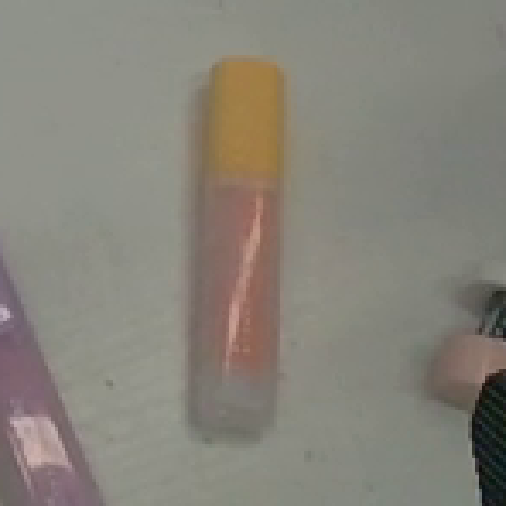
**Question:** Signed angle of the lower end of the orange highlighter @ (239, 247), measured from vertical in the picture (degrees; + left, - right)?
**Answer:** 3

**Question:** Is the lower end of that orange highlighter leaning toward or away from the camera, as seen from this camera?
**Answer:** Toward.

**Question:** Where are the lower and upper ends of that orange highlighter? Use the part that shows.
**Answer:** (229, 434) and (249, 60)

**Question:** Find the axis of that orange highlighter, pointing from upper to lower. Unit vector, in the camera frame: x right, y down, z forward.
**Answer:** [-0.05, 0.94, -0.33]

